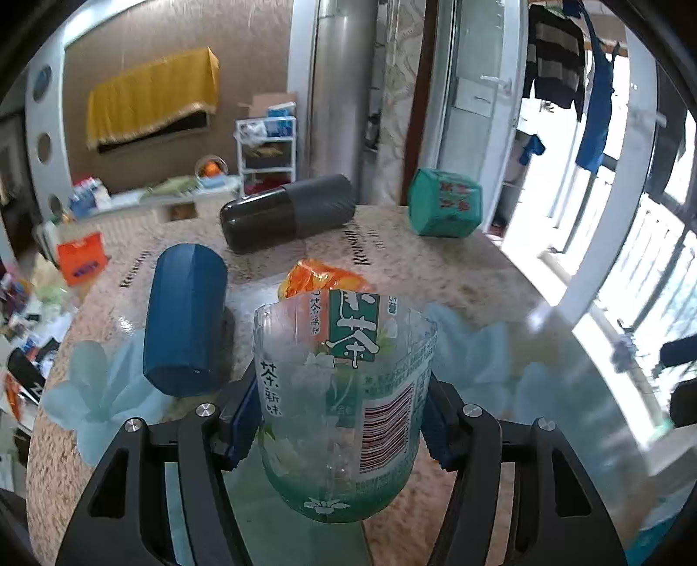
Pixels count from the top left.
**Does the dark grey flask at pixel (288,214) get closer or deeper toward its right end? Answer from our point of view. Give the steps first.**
Ends: right (354,196); left (223,236)
Axis, left to right (right, down, forward): (0.84, -0.36, 0.41)
Result: Deeper.

